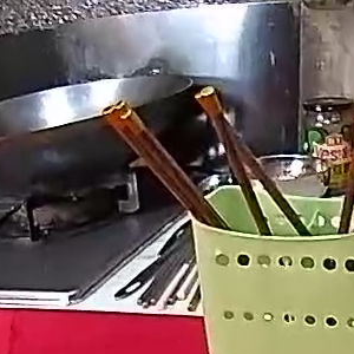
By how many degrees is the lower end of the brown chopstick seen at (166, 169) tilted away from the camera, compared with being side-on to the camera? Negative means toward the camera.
34
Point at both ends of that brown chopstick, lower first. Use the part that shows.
(221, 233) and (111, 105)
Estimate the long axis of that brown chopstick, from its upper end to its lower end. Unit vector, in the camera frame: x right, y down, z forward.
x=0.54, y=0.62, z=0.57
